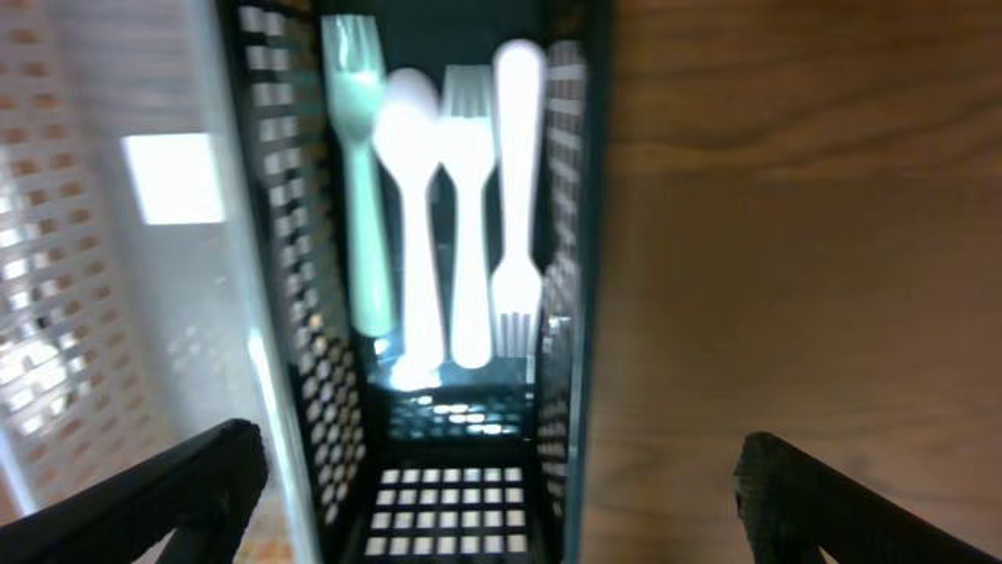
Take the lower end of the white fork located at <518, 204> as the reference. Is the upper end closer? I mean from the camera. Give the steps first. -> Ends: upper <519, 39>; lower <517, 356>
Axis, lower to upper (right, down, forward): x=-0.01, y=-0.93, z=-0.37
Result: yes
